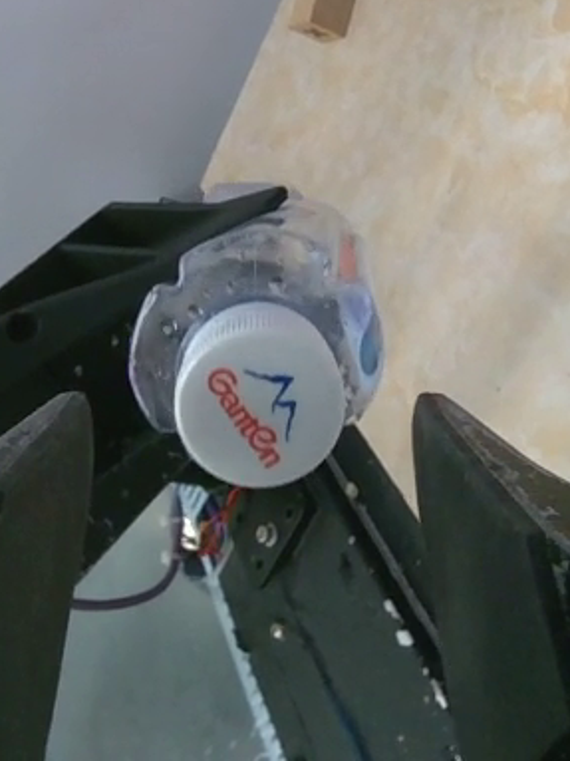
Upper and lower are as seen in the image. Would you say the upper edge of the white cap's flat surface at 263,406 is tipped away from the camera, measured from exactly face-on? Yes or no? No.
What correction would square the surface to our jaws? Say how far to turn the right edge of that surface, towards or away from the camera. 0°.
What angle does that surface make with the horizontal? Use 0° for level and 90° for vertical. 64°.
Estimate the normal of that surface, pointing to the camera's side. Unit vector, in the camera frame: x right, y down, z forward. x=0.01, y=0.29, z=-0.96
